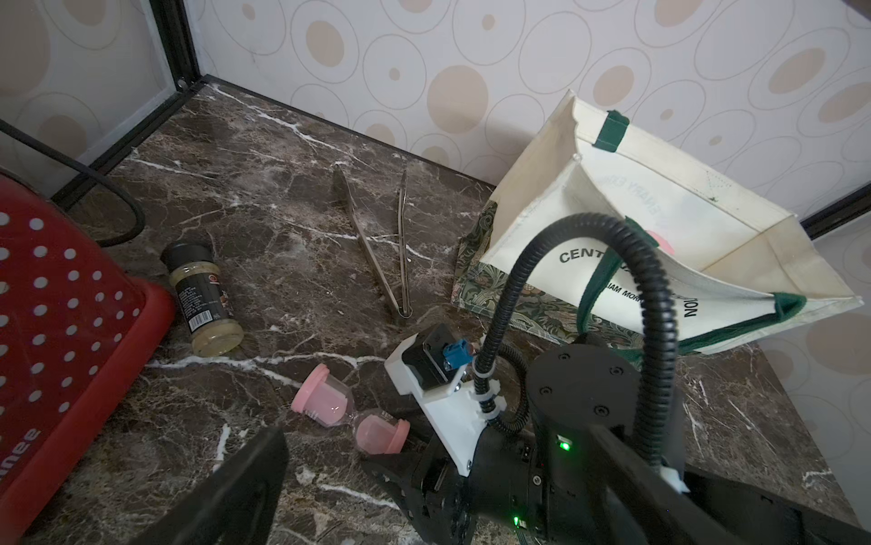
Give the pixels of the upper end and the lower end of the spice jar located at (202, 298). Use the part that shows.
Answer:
(181, 240) and (222, 353)
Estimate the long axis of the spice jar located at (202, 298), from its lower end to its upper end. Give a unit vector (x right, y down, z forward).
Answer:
[-0.54, -0.80, 0.27]
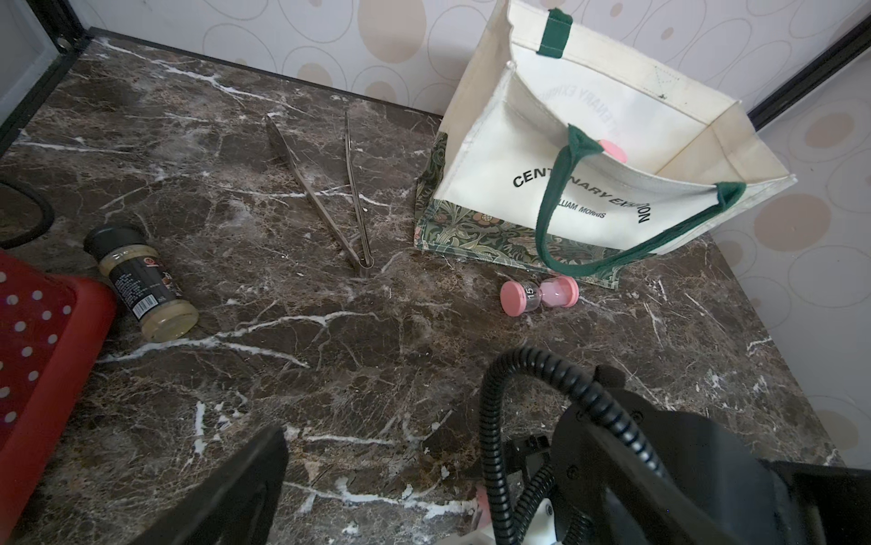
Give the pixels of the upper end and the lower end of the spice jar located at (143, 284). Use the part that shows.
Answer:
(105, 224) and (177, 338)
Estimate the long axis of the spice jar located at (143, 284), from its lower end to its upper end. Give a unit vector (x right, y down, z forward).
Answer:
[-0.64, -0.76, 0.12]
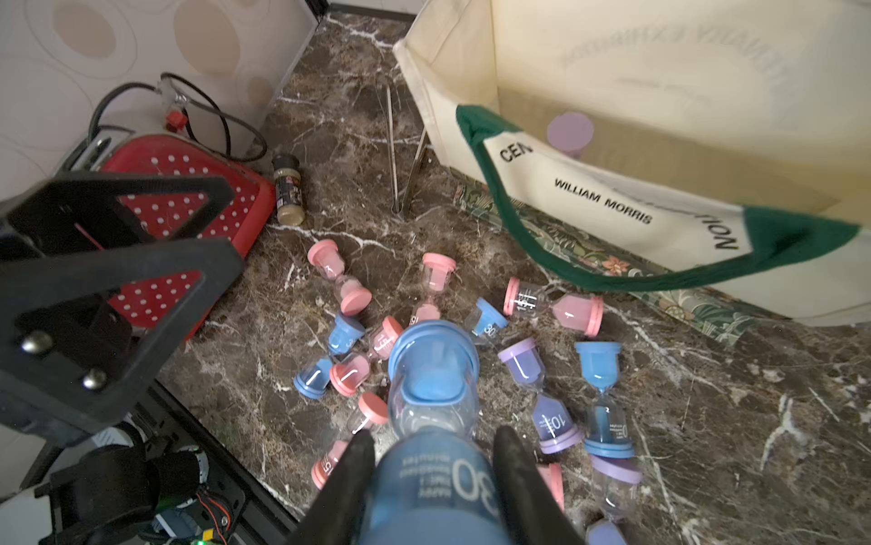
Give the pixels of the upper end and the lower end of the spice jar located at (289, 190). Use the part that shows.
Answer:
(285, 153) and (292, 226)
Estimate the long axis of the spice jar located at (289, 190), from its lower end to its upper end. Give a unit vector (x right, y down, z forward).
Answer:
[-0.22, -0.94, 0.25]
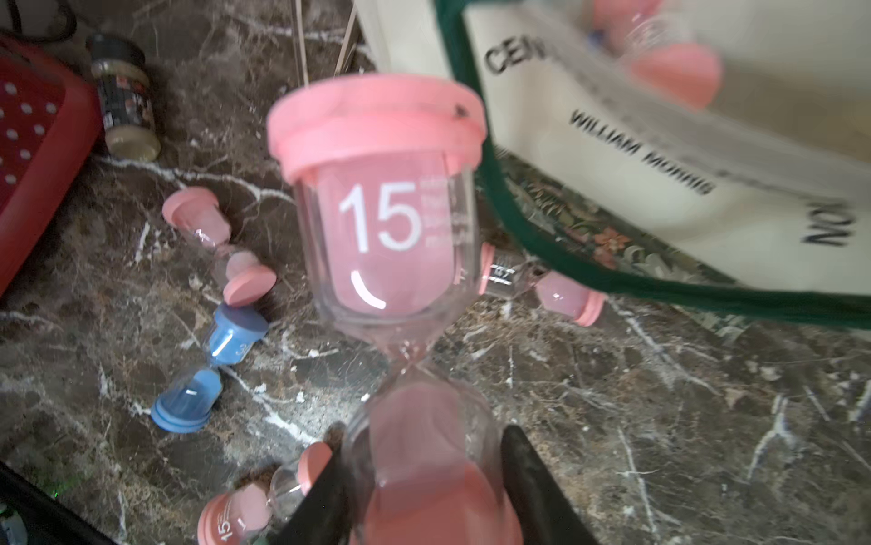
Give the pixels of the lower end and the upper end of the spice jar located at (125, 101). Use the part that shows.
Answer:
(136, 160) and (113, 35)
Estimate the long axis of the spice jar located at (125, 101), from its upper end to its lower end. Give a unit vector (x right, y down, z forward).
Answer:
[0.25, 0.96, -0.06]
